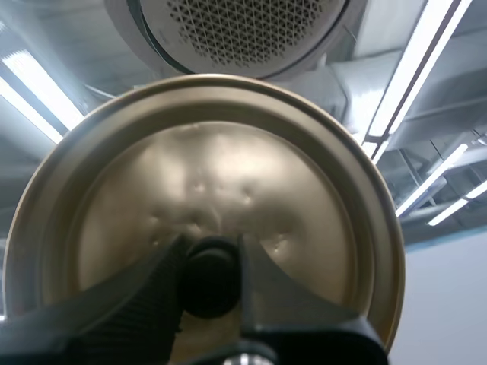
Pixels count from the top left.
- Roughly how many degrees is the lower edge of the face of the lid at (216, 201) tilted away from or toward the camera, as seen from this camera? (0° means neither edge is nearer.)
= 0°
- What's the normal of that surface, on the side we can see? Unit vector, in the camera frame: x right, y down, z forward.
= (0.03, -0.06, -1.00)
